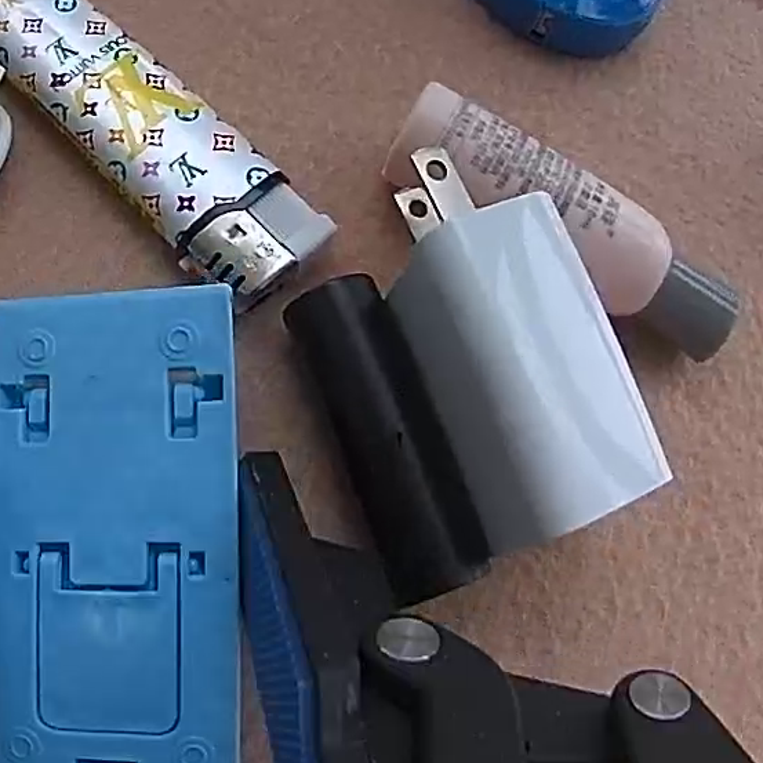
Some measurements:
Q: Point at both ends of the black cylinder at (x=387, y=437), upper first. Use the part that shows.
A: (x=326, y=281) and (x=443, y=594)
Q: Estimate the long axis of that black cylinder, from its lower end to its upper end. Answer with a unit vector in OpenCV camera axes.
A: (-0.37, -0.91, 0.18)
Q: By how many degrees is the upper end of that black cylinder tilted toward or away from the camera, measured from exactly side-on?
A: away from the camera by 7 deg
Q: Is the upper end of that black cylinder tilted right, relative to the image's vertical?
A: no
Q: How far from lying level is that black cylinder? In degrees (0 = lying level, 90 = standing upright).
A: 1 deg
